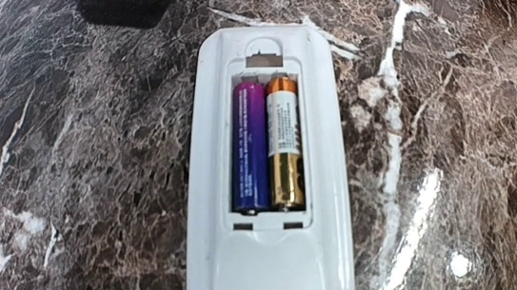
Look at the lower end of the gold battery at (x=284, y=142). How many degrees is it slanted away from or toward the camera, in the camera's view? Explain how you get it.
Ends: lower (x=288, y=210); upper (x=280, y=74)
Axis, upper to lower (right, down, forward): [0.03, 0.92, -0.40]
Result: 25 degrees toward
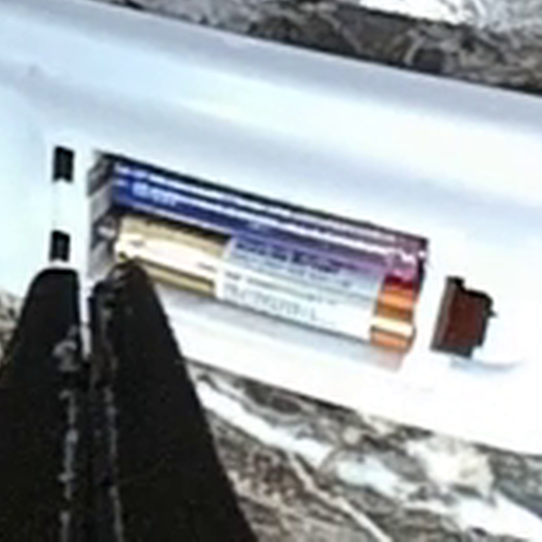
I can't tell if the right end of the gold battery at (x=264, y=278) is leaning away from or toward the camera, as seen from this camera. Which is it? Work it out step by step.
Ends: right (x=419, y=317); left (x=110, y=233)
Axis, left to right (right, down, forward): [0.92, 0.27, -0.29]
Result: Toward
